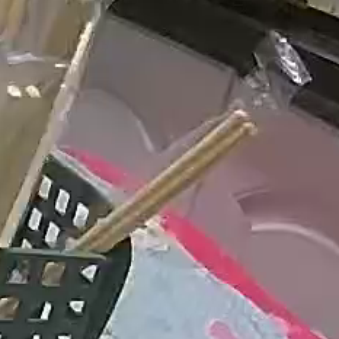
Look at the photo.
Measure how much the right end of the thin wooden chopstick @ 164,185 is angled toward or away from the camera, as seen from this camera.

9° toward

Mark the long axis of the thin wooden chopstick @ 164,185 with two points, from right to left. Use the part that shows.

248,113 and 78,257

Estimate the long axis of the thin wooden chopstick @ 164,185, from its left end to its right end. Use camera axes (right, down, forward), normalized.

[0.76, -0.63, -0.13]

